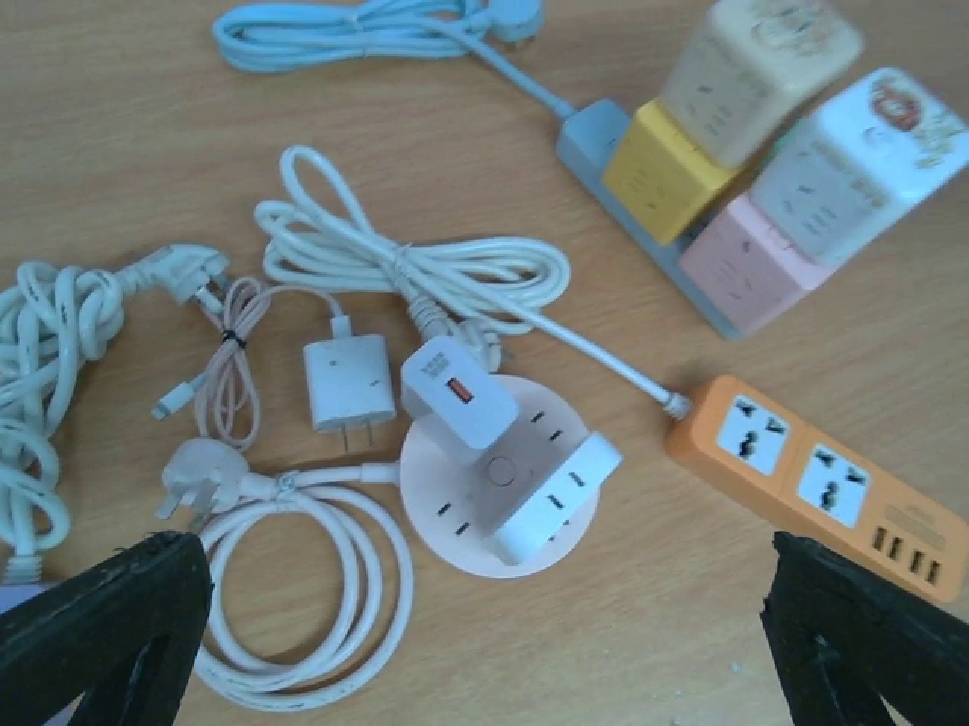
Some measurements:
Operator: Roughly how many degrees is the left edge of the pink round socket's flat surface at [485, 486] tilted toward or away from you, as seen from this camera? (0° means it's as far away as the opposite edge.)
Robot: 8° toward.
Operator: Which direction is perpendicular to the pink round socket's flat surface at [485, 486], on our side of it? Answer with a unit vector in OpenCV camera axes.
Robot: x=0.14, y=-0.32, z=-0.94
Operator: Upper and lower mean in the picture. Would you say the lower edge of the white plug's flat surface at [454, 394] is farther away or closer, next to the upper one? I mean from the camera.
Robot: Closer.
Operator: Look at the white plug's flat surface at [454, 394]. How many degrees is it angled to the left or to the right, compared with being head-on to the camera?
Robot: 5° right.
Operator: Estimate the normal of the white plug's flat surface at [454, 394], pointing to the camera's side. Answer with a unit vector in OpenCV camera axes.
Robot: x=0.13, y=-0.33, z=-0.93
